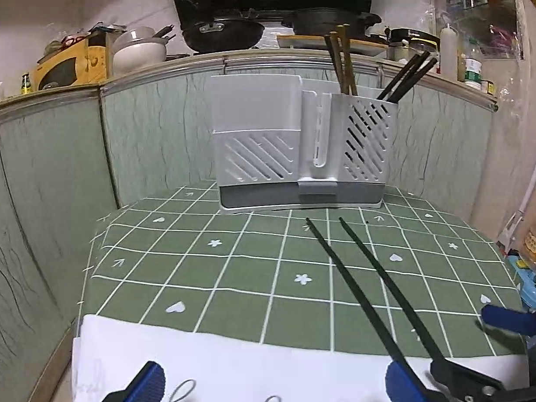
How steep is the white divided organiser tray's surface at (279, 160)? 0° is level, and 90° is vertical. 89 degrees
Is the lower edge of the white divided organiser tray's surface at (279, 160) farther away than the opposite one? yep
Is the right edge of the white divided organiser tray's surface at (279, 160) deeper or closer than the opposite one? deeper
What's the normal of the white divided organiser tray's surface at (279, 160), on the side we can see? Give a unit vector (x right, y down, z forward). x=0.16, y=0.38, z=-0.91
